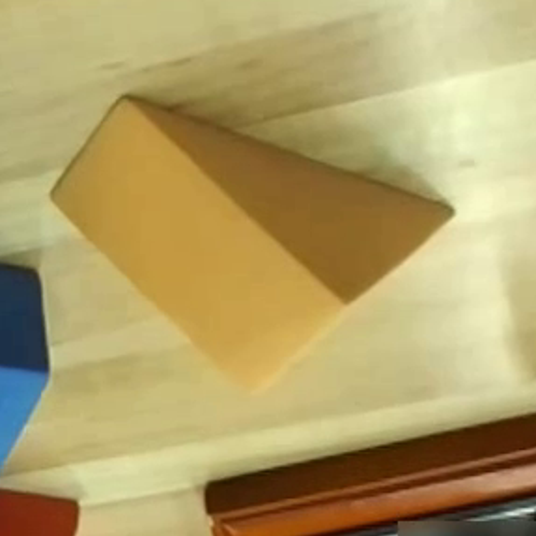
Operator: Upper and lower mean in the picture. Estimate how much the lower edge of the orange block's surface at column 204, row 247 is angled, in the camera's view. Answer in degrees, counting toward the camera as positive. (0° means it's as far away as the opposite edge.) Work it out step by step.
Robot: Normal (right, down, forward): x=-0.42, y=0.32, z=-0.85
Result: -20
